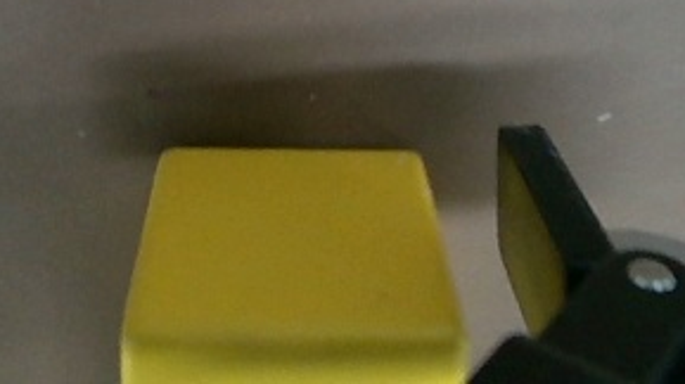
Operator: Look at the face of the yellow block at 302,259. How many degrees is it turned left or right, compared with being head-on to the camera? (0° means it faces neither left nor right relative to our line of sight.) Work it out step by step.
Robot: Normal (right, down, forward): (0.03, -0.80, -0.60)
Result: Right by 2°.
